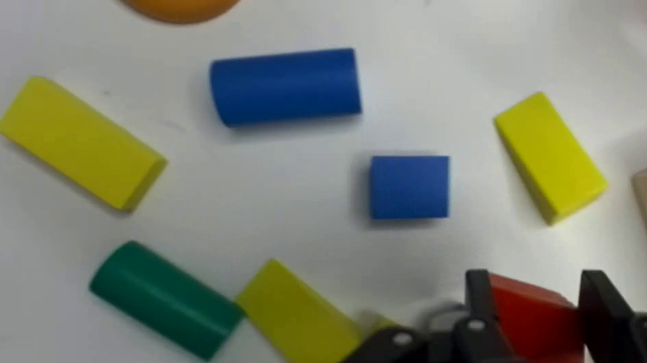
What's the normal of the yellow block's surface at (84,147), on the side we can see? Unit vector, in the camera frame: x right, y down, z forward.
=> (-0.11, 0.00, -0.99)
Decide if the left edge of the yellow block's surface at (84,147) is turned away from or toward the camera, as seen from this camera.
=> away
